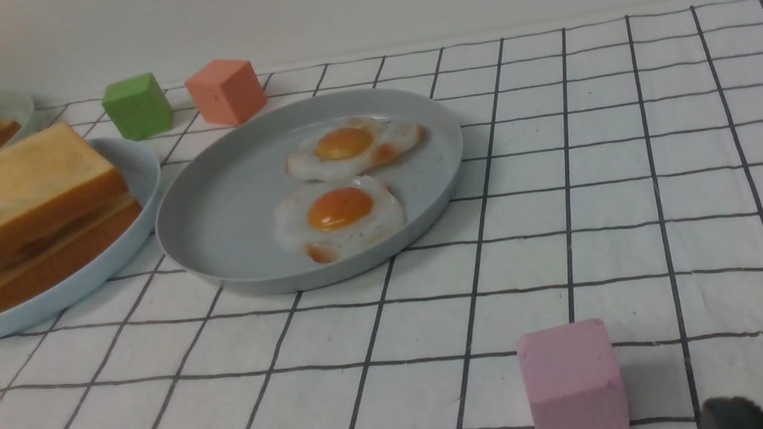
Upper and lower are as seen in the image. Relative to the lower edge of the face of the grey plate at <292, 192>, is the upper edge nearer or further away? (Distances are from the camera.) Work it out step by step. Normal (right, down, forward): [-0.33, -0.75, -0.57]
Result: further away
